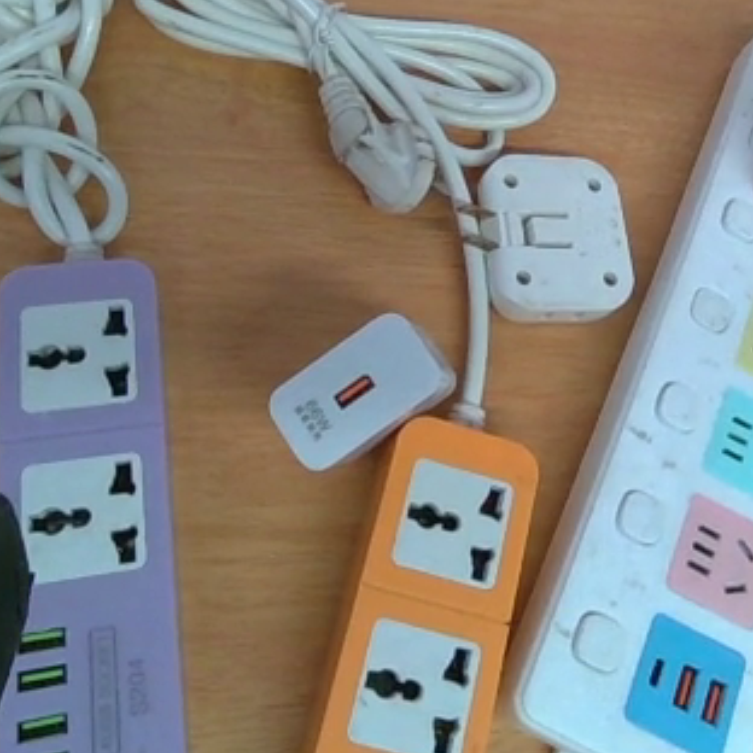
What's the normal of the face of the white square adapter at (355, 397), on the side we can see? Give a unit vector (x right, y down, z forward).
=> x=-0.07, y=-0.01, z=-1.00
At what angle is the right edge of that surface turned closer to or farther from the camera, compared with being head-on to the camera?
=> 5° closer to the camera
